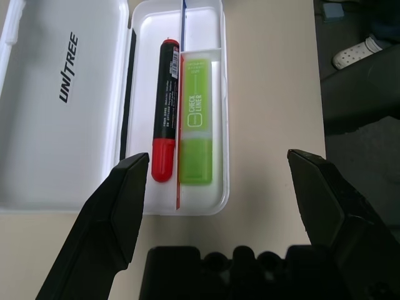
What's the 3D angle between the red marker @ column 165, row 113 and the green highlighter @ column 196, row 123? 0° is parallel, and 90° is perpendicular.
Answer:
1 degree
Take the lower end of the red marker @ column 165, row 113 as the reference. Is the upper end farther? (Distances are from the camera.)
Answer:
yes
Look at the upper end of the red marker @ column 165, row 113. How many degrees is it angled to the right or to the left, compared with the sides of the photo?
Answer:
4 degrees to the right
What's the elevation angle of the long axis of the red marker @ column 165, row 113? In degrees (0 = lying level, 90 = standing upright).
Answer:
1 degree
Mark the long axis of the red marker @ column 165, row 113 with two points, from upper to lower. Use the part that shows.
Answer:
column 170, row 39 and column 161, row 182
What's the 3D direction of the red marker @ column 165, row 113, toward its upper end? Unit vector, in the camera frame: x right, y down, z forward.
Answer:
x=0.03, y=-0.97, z=0.24
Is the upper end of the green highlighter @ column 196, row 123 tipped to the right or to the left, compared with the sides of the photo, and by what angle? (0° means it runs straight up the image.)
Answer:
1 degree to the right
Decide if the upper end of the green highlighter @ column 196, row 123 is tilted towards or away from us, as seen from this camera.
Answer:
away from us
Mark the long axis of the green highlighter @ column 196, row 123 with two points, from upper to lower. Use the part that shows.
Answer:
column 197, row 58 and column 196, row 184
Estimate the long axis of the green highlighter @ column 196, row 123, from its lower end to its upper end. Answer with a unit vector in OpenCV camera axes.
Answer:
x=0.01, y=-0.97, z=0.25
